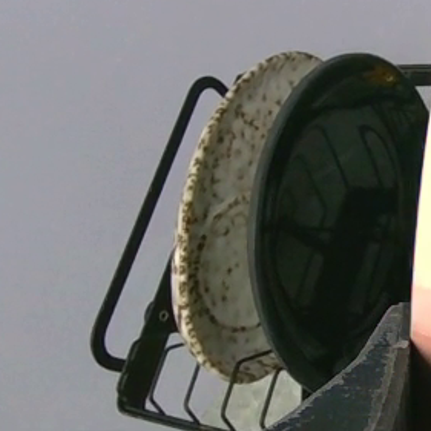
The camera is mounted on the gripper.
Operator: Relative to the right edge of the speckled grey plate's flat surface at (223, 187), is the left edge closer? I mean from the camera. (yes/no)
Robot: Yes
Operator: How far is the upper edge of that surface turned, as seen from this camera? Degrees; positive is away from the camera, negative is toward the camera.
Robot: -4
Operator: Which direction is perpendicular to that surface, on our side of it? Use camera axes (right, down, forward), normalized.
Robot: (0.74, 0.06, -0.67)
